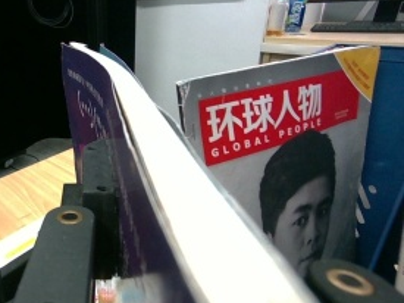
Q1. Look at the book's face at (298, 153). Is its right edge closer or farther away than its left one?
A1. Farther away.

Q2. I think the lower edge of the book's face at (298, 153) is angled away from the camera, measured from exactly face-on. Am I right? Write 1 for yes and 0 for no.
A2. 1

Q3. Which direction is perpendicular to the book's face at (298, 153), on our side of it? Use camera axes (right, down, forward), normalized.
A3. x=0.68, y=0.14, z=-0.72

